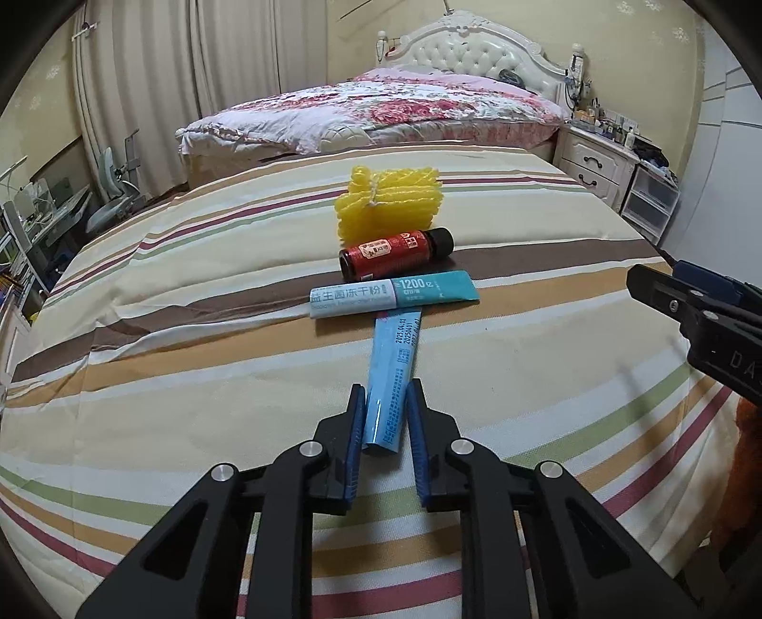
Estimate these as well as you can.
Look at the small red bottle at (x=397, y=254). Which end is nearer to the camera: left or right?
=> The left end.
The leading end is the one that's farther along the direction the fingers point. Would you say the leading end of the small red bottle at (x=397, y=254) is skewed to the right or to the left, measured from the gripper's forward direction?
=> To the right.
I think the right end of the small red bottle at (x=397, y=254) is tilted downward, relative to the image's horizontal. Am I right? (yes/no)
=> No.
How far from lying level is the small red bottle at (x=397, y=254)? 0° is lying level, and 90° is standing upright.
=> 1 deg.
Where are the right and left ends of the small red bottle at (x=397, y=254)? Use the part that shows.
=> (x=452, y=238) and (x=341, y=271)
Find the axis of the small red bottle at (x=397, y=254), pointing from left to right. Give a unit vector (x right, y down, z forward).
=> [0.90, -0.33, 0.29]
